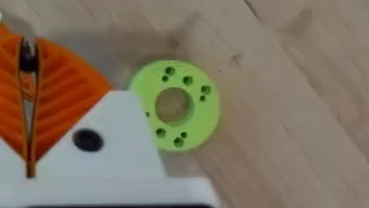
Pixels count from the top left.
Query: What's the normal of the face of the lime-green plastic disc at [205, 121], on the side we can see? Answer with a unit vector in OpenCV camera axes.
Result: (0.28, 0.21, -0.94)
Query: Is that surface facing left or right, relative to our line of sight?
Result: right
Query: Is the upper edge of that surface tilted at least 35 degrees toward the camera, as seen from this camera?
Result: nope
